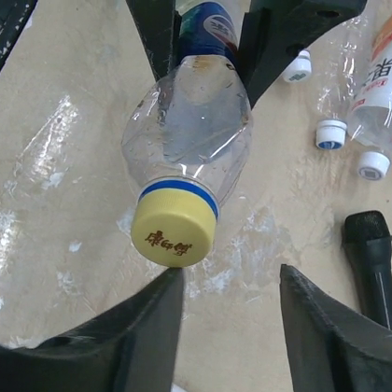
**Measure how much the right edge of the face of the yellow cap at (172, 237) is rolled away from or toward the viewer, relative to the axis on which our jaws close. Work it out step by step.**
Normal (right, down, forward): x=-0.11, y=0.59, z=-0.80
Line between the fingertips: x=0.99, y=0.00, z=-0.10
Result: Toward by 2 degrees

